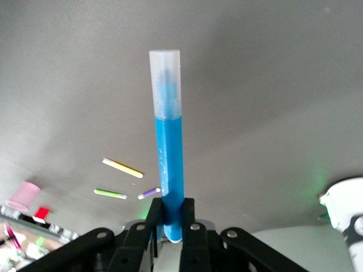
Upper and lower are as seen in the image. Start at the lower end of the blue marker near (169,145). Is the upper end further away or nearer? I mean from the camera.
Nearer
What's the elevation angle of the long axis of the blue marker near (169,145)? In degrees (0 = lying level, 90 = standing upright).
26°
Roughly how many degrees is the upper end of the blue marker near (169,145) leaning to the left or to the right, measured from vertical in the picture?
To the left by 3°
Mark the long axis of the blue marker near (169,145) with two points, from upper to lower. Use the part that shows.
(163,50) and (174,242)
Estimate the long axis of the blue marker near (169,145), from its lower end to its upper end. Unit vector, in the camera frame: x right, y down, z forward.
(-0.03, -0.92, -0.39)
